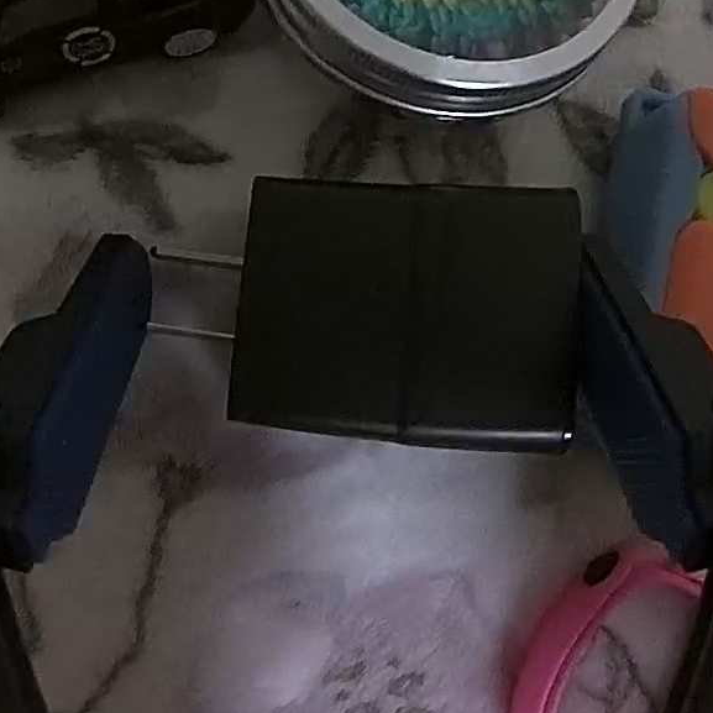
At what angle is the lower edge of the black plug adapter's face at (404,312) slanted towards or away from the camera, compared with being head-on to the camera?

3° towards

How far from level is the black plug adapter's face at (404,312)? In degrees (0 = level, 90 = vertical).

9°

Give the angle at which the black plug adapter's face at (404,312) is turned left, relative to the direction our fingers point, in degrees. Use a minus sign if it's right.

5

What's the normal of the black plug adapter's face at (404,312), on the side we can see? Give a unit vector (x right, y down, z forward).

(-0.04, 0.01, -1.00)

